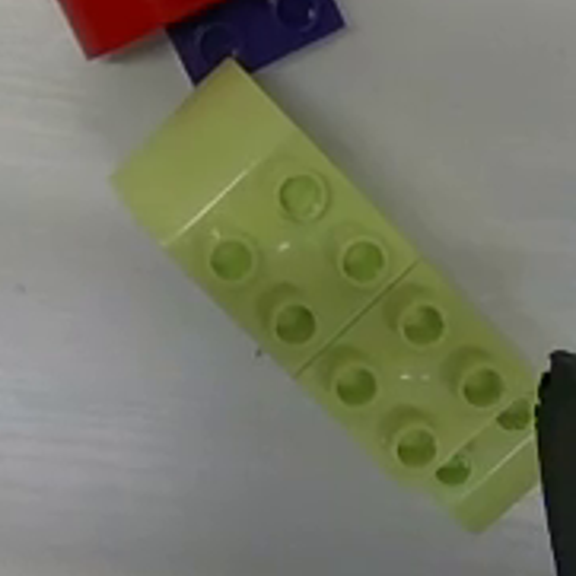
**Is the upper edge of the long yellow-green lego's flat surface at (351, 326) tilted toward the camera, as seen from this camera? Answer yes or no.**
Yes.

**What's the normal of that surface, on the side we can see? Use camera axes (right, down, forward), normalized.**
[0.14, 0.16, -0.98]

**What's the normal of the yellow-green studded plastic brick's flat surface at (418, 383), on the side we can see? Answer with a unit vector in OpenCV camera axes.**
[0.14, 0.18, -0.97]

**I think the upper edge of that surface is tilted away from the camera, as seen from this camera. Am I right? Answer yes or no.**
No.

